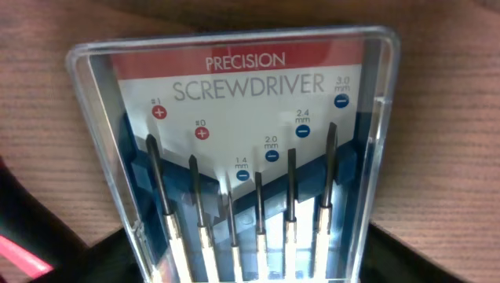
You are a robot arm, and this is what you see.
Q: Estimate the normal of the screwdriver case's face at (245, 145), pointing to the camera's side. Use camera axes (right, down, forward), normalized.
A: (-0.02, 0.34, -0.94)
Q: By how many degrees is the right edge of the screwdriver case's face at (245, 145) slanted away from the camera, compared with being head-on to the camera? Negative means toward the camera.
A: -2
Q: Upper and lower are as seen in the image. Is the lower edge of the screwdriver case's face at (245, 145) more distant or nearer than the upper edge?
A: more distant
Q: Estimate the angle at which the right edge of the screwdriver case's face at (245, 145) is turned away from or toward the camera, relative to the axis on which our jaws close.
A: 0 degrees
